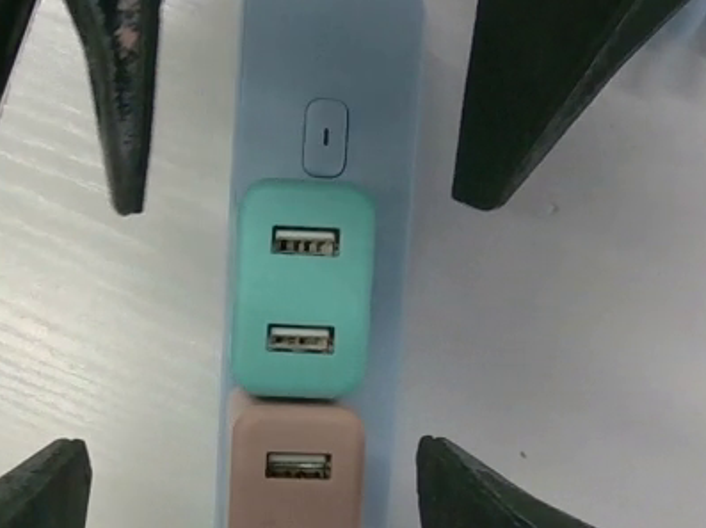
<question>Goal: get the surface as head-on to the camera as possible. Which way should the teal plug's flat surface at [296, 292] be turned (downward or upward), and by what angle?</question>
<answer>0 degrees</answer>
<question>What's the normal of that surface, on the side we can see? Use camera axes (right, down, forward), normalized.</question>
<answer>(0.18, -0.03, -0.98)</answer>
